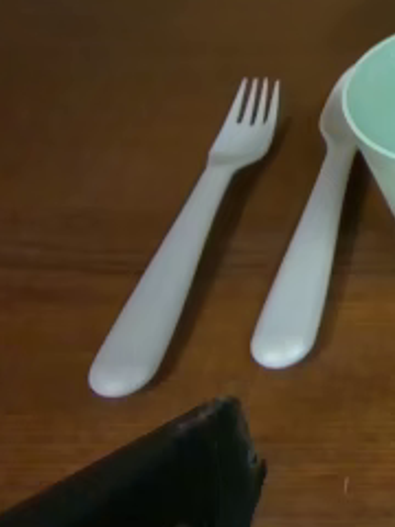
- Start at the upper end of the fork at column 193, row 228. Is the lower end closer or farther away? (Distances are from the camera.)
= closer
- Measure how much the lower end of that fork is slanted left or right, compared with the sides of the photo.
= 28 degrees left
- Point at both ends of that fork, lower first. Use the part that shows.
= column 105, row 396 and column 271, row 79
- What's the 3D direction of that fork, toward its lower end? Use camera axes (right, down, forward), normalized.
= (-0.32, 0.78, -0.54)
